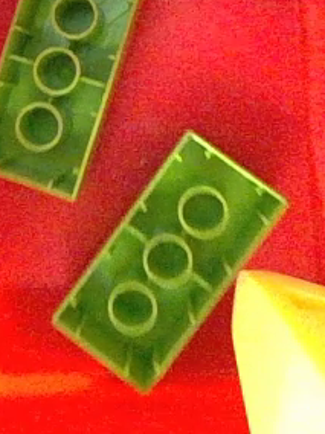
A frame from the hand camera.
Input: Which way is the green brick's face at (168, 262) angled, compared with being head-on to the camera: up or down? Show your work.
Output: Normal (right, down, forward): [-0.04, 0.15, -0.99]
Result: Down.
